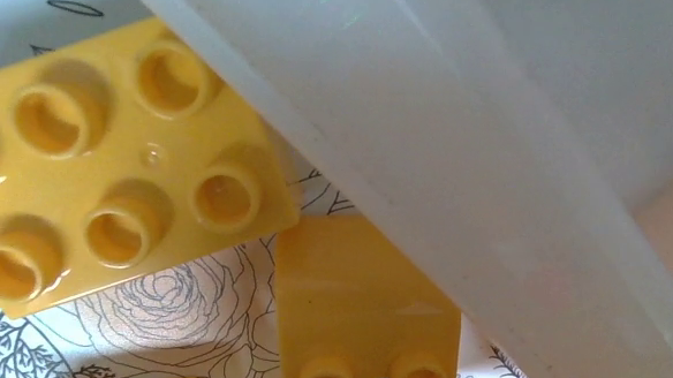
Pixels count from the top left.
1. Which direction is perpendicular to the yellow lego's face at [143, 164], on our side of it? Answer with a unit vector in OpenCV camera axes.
x=0.02, y=0.22, z=-0.98
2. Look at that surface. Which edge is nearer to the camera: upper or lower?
Upper.
